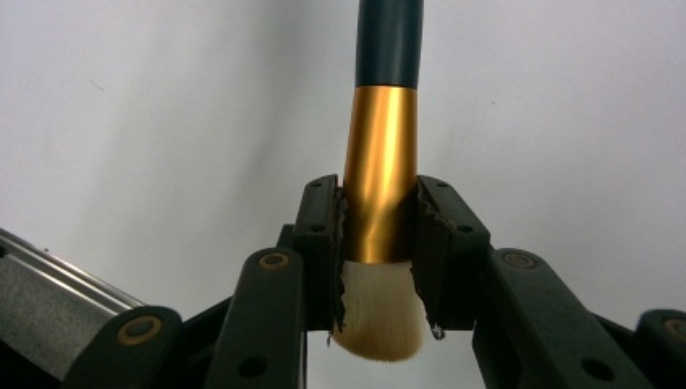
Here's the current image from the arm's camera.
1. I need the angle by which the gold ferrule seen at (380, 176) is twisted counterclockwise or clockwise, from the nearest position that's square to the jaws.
4 degrees clockwise.
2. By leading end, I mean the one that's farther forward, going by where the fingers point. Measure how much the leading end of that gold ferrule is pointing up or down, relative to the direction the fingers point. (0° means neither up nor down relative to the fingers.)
72 degrees up.
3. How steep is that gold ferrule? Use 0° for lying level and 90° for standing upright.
14 degrees.
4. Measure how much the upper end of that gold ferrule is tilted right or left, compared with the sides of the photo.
4 degrees right.
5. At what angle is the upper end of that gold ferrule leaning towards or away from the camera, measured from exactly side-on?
4 degrees away.
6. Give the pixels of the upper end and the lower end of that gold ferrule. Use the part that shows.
(386, 87) and (375, 263)
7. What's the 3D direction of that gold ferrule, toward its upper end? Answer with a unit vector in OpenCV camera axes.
[0.06, -1.00, 0.00]
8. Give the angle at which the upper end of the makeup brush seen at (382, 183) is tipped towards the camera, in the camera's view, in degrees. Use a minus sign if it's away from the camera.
-2
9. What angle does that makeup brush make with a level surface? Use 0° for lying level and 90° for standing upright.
13 degrees.
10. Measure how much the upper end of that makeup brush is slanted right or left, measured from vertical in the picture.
3 degrees right.
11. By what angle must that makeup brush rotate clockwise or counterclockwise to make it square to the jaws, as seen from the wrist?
Turn it 3 degrees counterclockwise.
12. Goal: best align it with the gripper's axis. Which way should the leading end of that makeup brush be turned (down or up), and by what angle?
Turn it 73 degrees down.
